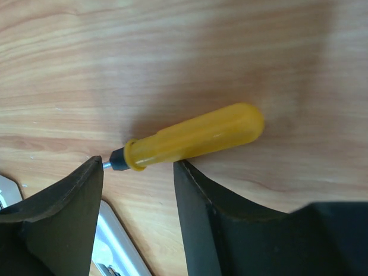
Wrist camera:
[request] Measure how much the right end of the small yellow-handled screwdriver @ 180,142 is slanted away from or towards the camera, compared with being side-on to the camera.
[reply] 28° towards the camera.
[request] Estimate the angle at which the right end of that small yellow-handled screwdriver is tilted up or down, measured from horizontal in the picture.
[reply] 17° up.
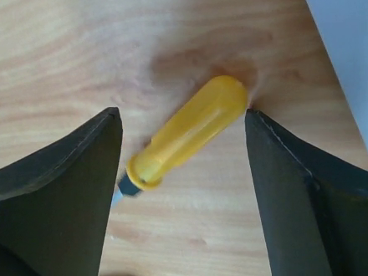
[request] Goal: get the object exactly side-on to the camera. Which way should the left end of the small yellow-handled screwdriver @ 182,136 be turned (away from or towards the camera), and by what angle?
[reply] Turn it 34° towards the camera.
